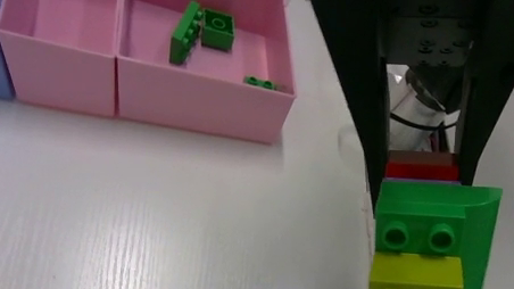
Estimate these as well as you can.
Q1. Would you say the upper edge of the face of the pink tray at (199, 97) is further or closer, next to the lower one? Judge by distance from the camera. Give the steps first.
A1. Normal (right, down, forward): x=0.03, y=0.77, z=-0.63
Result: Closer

